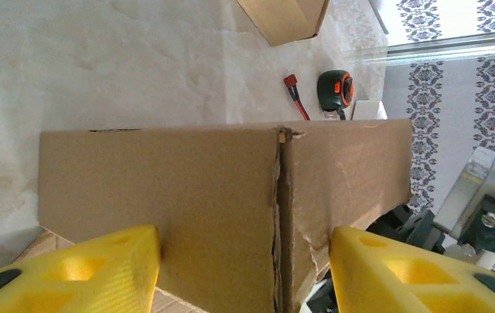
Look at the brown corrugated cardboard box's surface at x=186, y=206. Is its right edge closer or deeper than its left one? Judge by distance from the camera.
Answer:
Closer.
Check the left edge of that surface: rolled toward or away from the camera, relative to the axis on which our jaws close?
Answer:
Away.
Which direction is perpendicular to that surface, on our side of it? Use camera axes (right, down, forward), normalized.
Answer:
x=-0.60, y=0.03, z=-0.80
